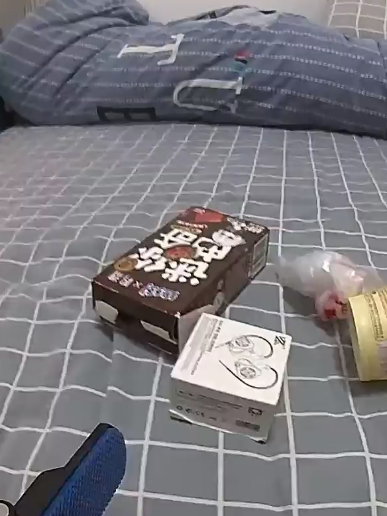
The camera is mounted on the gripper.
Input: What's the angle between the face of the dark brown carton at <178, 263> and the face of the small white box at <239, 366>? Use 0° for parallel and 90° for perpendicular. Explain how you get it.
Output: Normal (right, down, forward): x=-0.04, y=-0.83, z=-0.56
Other normal: x=0.07, y=-0.86, z=-0.51
Result: 7°.
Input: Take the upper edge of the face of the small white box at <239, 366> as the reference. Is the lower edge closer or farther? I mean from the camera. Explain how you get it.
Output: Normal (right, down, forward): x=0.07, y=-0.86, z=-0.51
Result: Closer.
